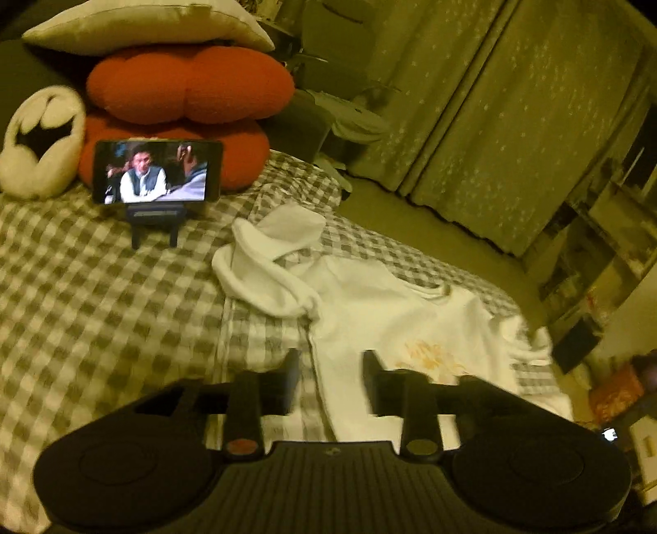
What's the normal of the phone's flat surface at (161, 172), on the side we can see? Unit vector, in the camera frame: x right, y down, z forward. x=0.55, y=0.29, z=-0.78
